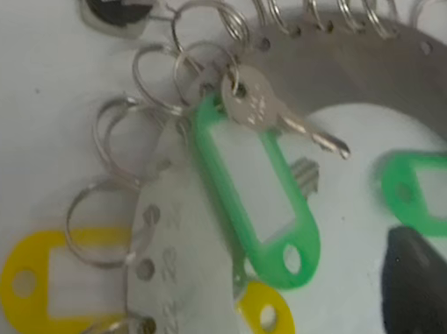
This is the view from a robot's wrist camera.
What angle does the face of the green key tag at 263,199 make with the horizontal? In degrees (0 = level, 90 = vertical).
11°

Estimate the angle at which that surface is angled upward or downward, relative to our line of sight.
upward by 10°

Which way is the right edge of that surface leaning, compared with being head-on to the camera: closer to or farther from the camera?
farther from the camera

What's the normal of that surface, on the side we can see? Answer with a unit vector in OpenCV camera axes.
x=0.33, y=-0.20, z=-0.92

